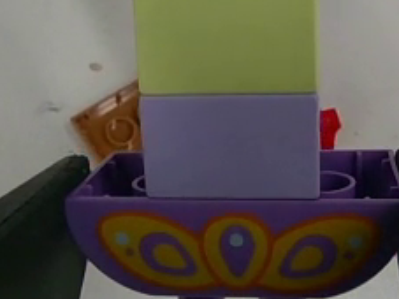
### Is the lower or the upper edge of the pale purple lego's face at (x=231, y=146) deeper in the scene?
Lower.

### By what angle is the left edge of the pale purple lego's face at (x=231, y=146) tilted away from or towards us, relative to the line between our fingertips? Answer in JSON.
{"direction": "away", "degrees": 5}

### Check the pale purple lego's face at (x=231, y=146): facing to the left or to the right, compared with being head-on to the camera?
Left.

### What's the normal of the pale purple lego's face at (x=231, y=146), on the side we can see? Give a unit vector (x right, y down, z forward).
(-0.18, 0.30, -0.93)

